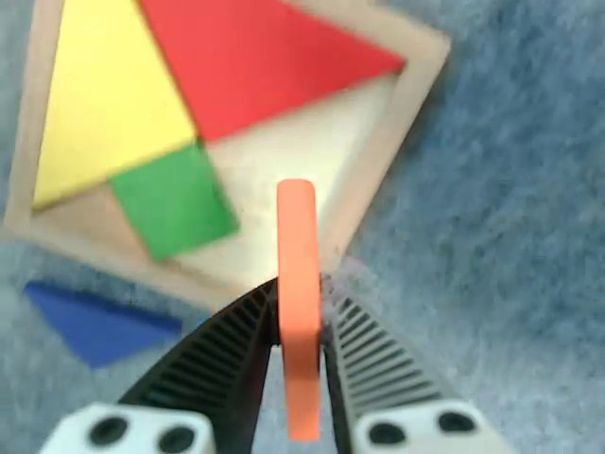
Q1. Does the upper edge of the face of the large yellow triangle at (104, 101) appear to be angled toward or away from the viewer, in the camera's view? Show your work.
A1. Normal (right, down, forward): x=-0.08, y=0.39, z=-0.92
Result: toward the viewer

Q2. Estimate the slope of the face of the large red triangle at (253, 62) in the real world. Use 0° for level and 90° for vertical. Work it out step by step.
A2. Normal (right, down, forward): x=-0.07, y=0.39, z=-0.92
Up: x=-0.01, y=0.40, z=-0.91
Result: 3 deg

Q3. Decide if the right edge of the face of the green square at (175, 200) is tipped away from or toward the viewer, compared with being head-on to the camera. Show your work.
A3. Normal (right, down, forward): x=-0.08, y=0.40, z=-0.91
Result: toward the viewer

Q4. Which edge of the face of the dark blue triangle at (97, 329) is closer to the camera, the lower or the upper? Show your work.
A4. Normal (right, down, forward): x=-0.04, y=0.41, z=-0.91
Result: the upper edge

